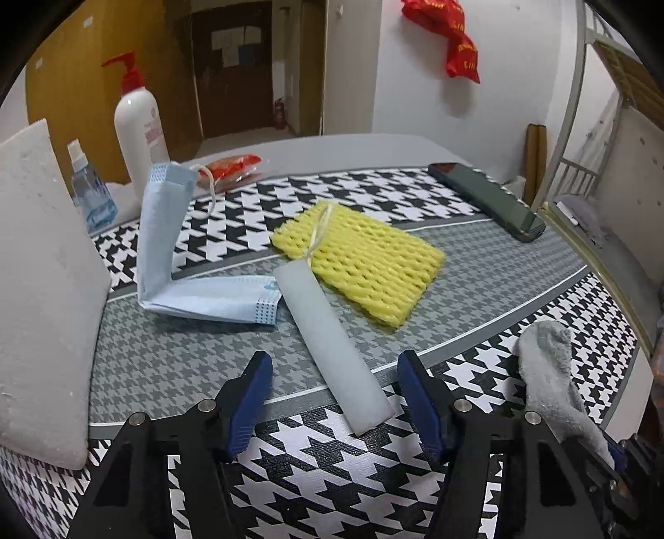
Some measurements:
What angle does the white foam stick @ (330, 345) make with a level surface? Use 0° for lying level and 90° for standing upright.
4 deg
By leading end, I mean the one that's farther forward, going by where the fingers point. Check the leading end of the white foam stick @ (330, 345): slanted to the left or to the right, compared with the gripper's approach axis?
left
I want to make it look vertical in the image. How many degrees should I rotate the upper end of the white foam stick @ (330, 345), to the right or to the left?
turn it 30 deg right
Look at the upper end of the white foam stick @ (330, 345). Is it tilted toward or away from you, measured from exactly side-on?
away
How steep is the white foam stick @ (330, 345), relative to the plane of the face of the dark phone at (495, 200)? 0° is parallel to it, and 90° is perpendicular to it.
4 deg
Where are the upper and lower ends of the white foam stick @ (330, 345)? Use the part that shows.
(284, 263) and (378, 424)
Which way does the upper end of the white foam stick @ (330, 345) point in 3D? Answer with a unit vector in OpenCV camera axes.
x=-0.47, y=-0.69, z=0.55
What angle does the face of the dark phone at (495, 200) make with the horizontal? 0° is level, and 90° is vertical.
1 deg
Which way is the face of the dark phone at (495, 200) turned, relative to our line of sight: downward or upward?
up
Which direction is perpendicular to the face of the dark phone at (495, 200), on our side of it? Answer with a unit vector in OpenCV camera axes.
x=0.02, y=-0.69, z=-0.72
